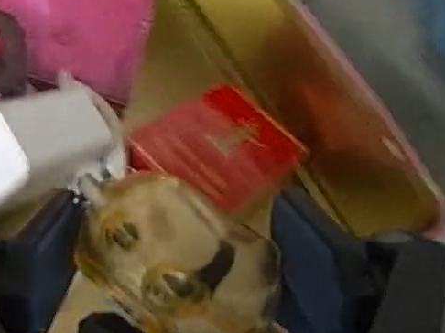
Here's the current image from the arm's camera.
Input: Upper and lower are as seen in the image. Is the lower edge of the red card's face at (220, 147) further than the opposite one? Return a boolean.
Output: False
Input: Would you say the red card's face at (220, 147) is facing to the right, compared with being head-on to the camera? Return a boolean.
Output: True
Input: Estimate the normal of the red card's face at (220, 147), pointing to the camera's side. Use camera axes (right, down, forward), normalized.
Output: x=0.44, y=-0.59, z=-0.68
